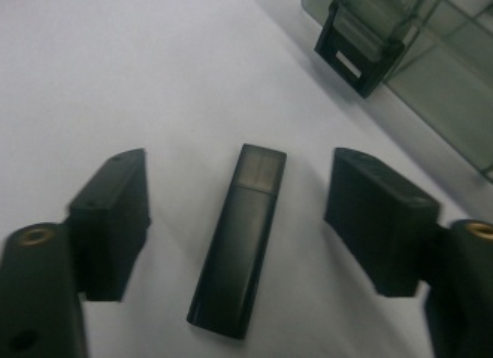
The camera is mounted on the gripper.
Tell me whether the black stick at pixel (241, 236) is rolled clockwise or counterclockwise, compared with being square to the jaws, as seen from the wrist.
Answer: clockwise
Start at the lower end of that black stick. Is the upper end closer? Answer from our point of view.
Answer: no
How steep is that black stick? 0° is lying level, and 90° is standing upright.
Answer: 1°
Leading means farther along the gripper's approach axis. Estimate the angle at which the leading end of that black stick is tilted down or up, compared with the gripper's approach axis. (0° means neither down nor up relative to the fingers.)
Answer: 55° up
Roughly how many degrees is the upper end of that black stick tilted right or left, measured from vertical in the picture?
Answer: 15° right
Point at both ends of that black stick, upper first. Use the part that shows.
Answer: (263, 147) and (215, 333)
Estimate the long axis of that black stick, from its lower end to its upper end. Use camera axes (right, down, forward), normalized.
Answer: (0.24, -0.92, 0.30)
